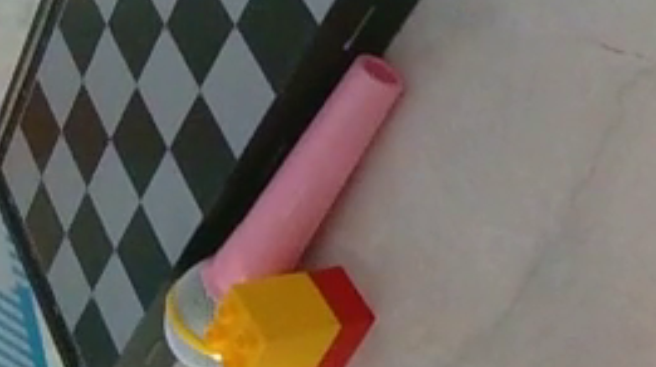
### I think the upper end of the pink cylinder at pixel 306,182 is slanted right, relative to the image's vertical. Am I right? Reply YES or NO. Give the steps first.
Ends: upper 388,64; lower 223,303
Result: YES

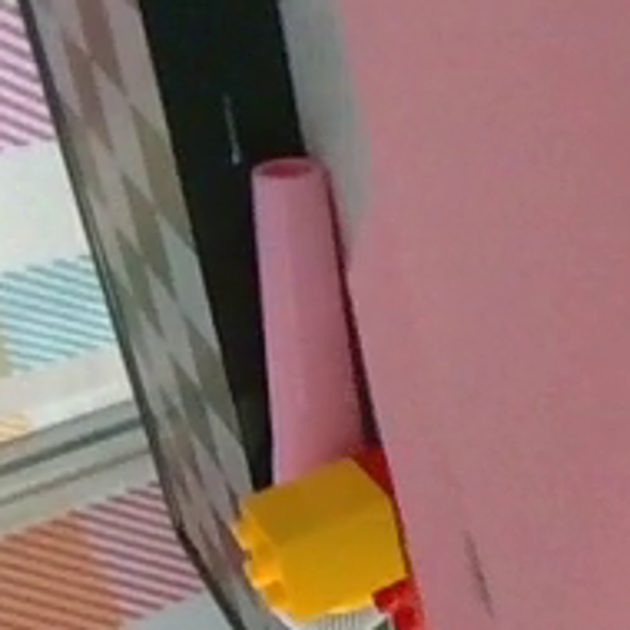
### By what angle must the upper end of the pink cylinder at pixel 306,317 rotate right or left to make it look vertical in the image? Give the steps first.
Ends: upper 290,157; lower 323,474
Result: Turn it 6 deg right.

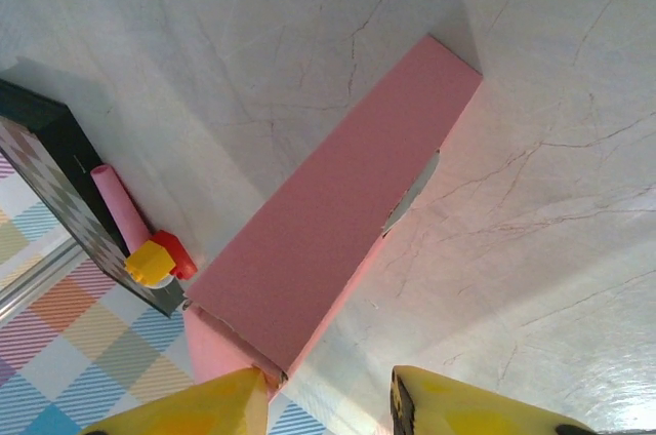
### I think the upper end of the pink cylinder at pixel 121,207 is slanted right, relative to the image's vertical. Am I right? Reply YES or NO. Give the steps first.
Ends: upper 99,166; lower 142,247
Result: NO

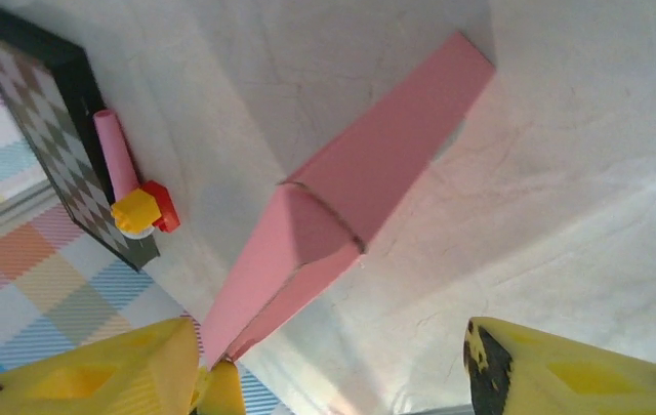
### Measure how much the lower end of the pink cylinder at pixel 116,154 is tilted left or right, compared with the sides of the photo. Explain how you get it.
Ends: lower 129,197; upper 102,110
Result: 17 deg right.

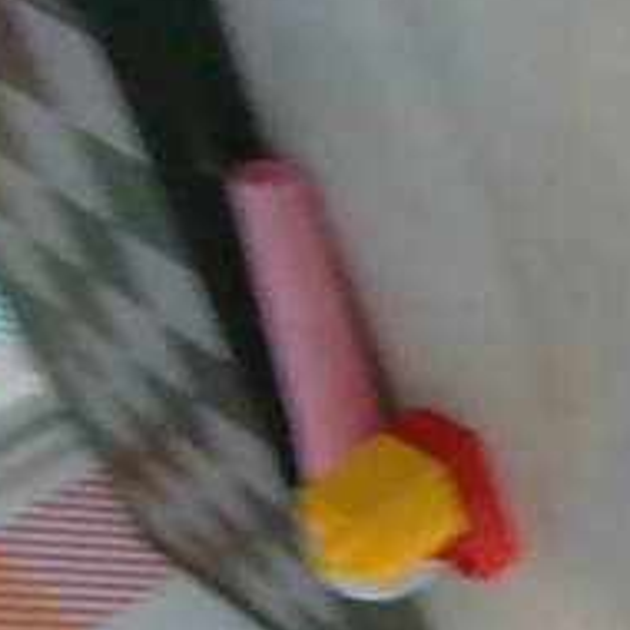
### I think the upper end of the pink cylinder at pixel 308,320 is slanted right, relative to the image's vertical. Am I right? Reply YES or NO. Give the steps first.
Ends: upper 266,160; lower 348,471
Result: NO

